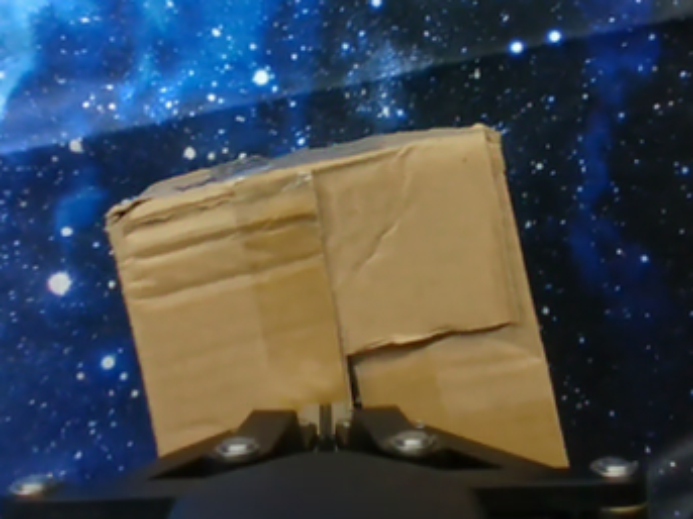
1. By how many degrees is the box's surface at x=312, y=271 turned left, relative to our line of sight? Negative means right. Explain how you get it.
Normal (right, down, forward): [0.13, 0.10, -0.99]
Result: -5
